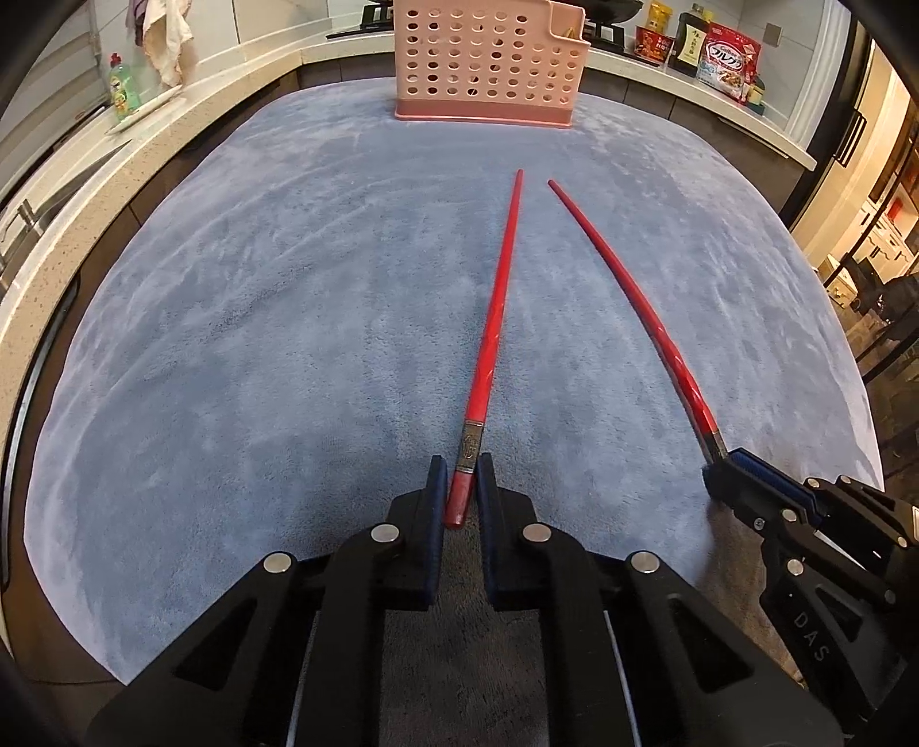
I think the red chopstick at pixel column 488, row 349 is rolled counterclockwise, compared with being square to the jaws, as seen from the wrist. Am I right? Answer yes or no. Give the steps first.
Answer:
Ends: upper column 520, row 169; lower column 452, row 528
Axis, lower to upper (right, down, forward): (0.20, -0.85, 0.48)
Fingers: (-0.01, -0.27, 0.96)
Result: no
